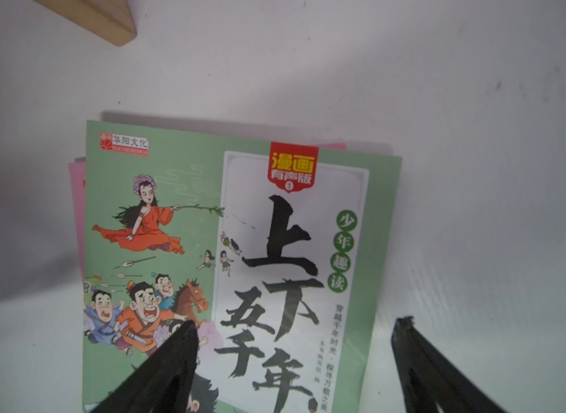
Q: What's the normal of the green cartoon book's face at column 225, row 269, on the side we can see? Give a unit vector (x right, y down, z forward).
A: x=-0.24, y=0.12, z=-0.96
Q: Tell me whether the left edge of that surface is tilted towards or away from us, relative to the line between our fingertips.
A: Away.
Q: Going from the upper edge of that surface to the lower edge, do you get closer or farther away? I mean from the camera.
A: Farther away.
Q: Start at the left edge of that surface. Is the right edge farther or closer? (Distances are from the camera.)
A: Closer.
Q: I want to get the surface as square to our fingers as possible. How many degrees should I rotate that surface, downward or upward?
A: Turn it 20° down.
